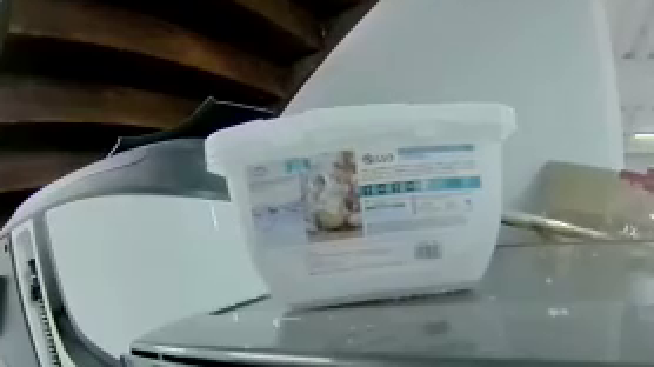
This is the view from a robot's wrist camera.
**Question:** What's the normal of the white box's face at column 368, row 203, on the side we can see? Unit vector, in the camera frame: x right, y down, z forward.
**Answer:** (-0.17, -0.06, -0.98)

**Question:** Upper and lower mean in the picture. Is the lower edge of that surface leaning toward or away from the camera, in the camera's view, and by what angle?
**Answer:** 1° toward the camera.

